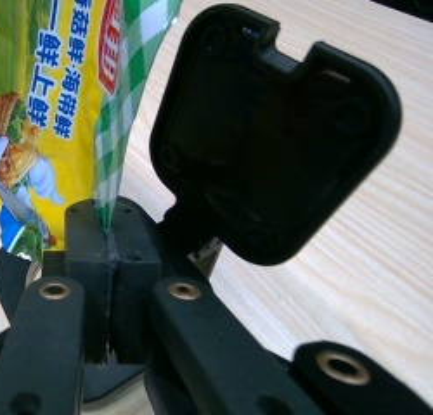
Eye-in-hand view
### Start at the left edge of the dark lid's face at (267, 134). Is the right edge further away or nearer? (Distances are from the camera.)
Nearer.

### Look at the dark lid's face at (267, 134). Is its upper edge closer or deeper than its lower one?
Closer.

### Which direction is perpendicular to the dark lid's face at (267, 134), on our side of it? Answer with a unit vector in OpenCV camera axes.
[-0.64, 0.29, -0.71]

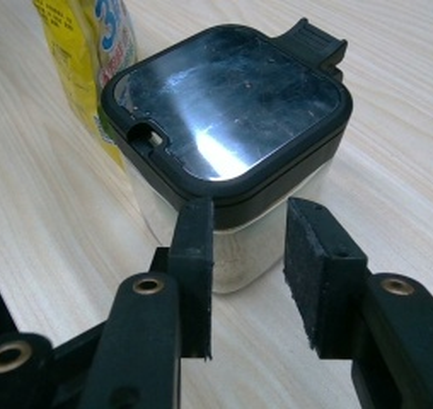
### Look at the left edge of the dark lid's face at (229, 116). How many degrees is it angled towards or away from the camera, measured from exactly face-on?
0 degrees.

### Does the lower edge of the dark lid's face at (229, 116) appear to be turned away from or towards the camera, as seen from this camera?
Towards.

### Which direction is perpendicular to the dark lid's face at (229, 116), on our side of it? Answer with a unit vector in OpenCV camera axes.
[-0.03, -0.53, -0.85]

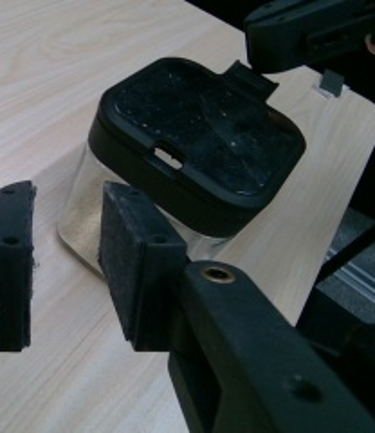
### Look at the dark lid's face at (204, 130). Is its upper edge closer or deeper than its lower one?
Deeper.

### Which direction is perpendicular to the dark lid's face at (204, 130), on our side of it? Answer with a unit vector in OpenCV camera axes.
[0.44, -0.57, -0.69]

